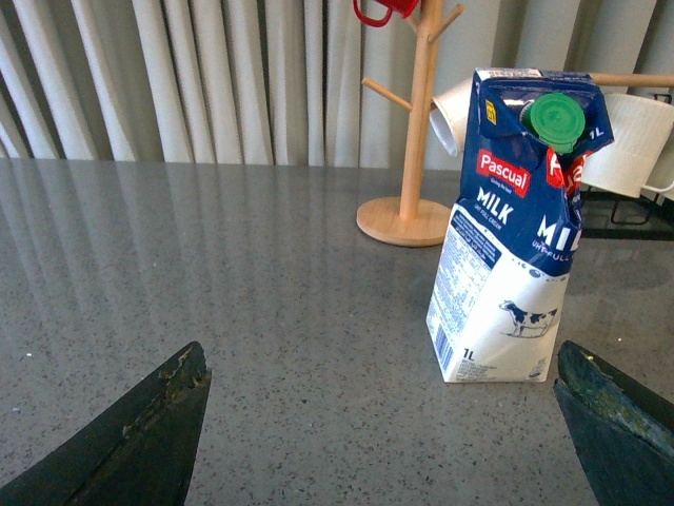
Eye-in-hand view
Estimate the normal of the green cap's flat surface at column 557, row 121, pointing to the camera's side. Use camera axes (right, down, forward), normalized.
x=-0.05, y=-0.33, z=-0.94
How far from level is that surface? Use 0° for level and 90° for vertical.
42 degrees
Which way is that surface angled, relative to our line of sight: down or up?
up
